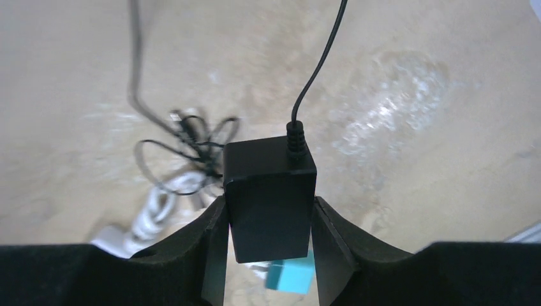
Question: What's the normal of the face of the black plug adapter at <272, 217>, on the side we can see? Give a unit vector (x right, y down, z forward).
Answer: [0.04, 0.55, -0.83]

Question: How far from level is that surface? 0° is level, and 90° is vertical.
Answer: 13°

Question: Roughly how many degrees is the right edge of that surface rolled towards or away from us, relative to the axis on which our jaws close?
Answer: away by 3°

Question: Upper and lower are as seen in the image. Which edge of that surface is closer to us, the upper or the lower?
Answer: upper

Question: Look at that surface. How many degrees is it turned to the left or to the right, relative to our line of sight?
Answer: right by 4°

